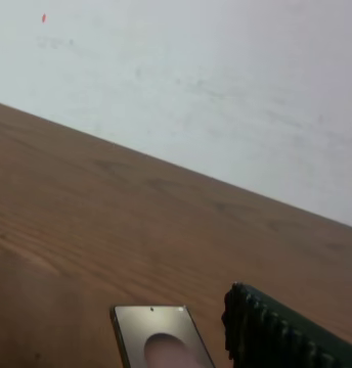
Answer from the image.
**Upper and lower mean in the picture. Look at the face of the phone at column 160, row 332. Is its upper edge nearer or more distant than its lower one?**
more distant

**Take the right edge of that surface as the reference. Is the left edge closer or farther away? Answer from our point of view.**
closer

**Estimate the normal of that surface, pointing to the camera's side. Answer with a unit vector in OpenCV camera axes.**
x=0.39, y=-0.80, z=-0.46

